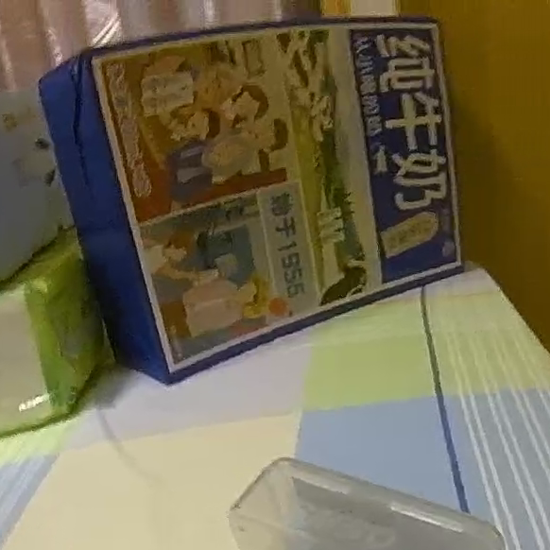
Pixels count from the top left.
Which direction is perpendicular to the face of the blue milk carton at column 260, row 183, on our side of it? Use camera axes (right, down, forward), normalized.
x=0.56, y=0.11, z=-0.82
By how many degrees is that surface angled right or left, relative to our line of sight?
right by 33°
